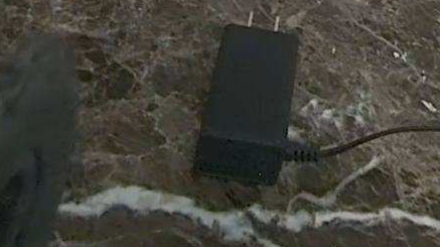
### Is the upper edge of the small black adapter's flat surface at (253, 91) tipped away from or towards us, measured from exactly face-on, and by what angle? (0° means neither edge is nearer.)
away from us by 33°

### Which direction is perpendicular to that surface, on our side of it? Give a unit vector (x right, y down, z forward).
[0.08, -0.51, -0.86]

